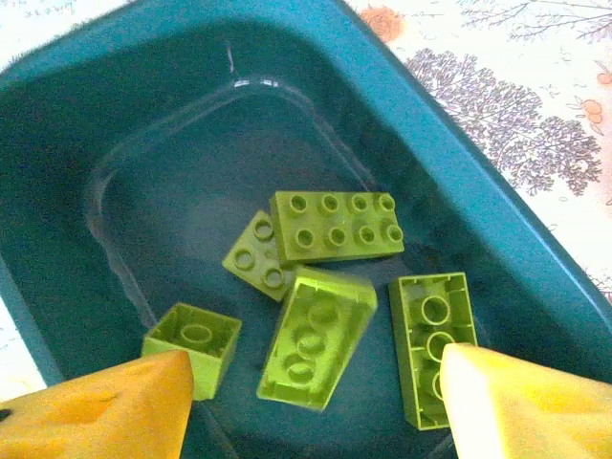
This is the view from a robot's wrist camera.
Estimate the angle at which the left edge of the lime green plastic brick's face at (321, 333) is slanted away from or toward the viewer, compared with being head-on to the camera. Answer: Toward the viewer by 4 degrees
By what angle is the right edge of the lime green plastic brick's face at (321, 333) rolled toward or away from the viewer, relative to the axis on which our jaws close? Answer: Away from the viewer by 3 degrees
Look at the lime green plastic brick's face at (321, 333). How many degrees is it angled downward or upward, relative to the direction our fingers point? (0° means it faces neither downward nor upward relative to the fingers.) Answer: Upward by 24 degrees
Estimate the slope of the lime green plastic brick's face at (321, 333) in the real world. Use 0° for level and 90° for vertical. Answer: 17 degrees
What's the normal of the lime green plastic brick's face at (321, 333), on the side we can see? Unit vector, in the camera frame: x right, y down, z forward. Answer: (0.03, 0.02, -1.00)
